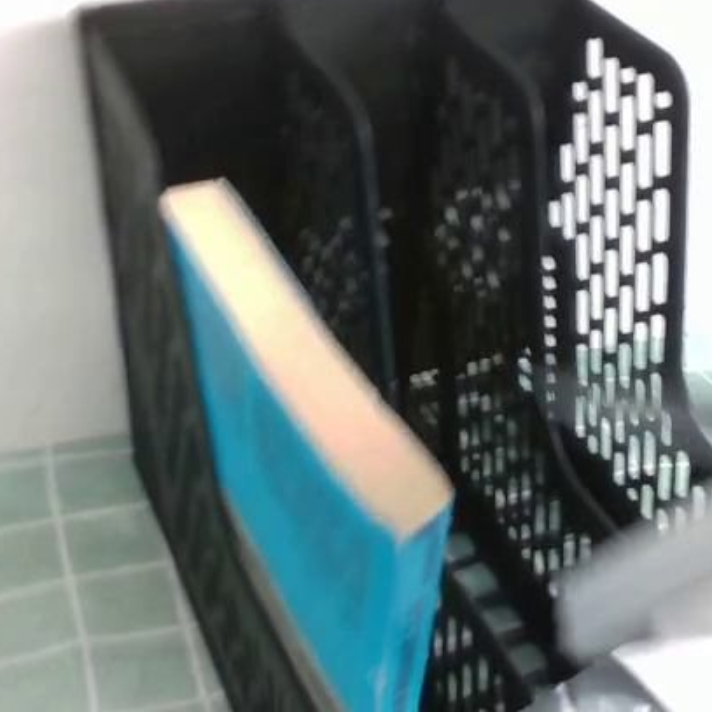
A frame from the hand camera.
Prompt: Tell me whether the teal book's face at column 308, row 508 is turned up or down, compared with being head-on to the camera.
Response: Down

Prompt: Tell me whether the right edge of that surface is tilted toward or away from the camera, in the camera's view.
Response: Toward

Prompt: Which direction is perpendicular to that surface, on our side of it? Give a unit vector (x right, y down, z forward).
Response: x=-0.87, y=0.31, z=-0.38

